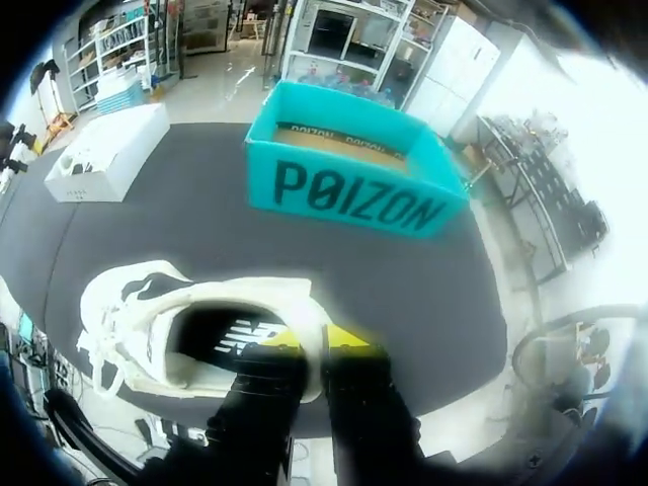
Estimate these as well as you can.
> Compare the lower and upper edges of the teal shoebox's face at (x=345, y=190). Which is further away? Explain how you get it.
Normal (right, down, forward): (-0.04, 0.87, -0.50)
Result: lower
